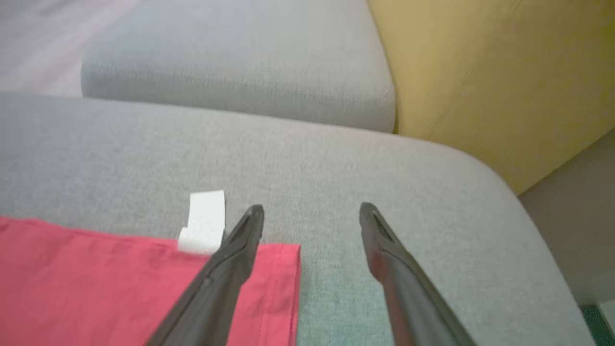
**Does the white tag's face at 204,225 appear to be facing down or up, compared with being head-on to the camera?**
up

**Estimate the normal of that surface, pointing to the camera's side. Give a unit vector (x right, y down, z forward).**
[0.17, -0.68, -0.71]

